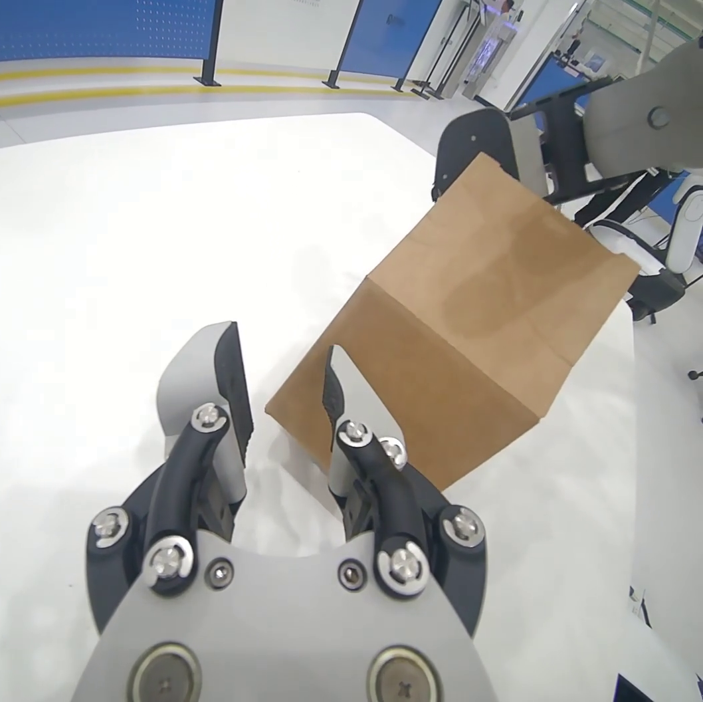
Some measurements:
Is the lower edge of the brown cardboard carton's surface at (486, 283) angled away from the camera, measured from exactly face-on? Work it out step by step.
Normal (right, down, forward): x=0.10, y=-0.20, z=-0.98
Result: no

